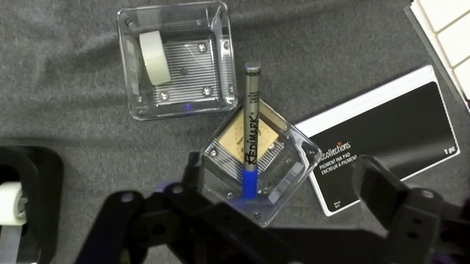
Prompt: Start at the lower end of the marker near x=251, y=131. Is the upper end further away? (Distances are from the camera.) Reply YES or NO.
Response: NO

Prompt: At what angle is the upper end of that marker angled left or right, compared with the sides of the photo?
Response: 2° right

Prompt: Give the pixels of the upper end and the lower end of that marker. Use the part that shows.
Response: x=253, y=63 and x=249, y=199

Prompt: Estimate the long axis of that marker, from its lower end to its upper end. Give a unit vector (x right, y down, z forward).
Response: x=-0.01, y=-0.77, z=-0.64

